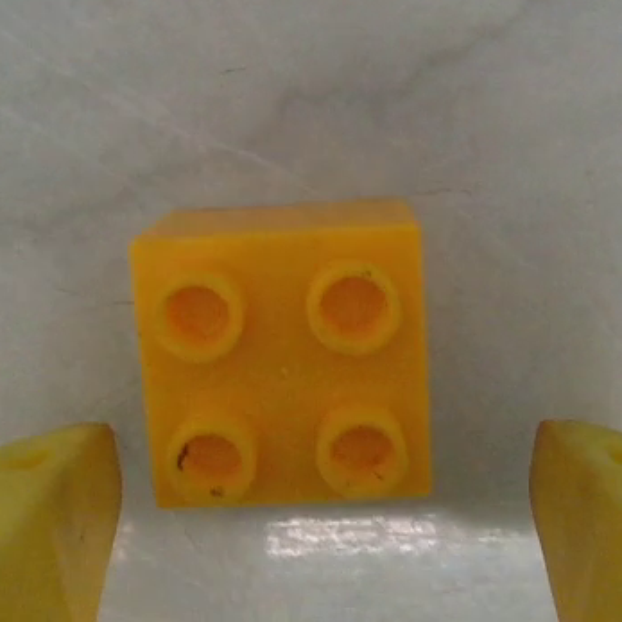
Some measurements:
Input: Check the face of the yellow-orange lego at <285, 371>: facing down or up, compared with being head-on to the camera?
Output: down
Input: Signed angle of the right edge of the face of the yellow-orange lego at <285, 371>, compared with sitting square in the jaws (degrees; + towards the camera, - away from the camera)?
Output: 1
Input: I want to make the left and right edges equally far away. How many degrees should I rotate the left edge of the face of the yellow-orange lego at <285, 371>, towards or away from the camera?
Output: turn it towards the camera by 4 degrees
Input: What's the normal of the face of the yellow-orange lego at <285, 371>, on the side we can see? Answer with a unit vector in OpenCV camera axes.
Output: x=-0.03, y=0.28, z=-0.96
